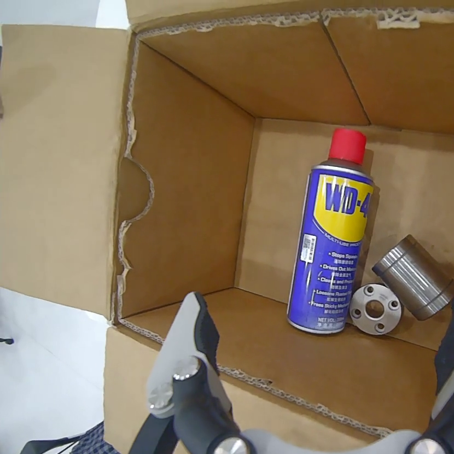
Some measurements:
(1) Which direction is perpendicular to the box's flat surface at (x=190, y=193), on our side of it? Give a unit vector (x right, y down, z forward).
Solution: [0.75, 0.17, -0.64]
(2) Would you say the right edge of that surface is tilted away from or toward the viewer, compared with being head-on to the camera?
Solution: Away.
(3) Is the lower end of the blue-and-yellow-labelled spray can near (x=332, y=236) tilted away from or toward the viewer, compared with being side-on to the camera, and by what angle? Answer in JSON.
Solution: {"direction": "away", "degrees": 4}
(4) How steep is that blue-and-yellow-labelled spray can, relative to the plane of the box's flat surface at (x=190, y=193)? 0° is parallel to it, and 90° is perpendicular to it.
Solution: 2°.
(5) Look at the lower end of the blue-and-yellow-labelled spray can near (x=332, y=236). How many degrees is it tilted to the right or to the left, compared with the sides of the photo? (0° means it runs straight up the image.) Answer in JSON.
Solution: {"direction": "left", "degrees": 9}
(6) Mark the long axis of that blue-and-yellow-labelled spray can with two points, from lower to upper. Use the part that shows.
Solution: (x=317, y=334) and (x=349, y=129)
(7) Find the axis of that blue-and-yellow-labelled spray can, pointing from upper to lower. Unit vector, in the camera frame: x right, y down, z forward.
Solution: [-0.11, 0.99, 0.08]
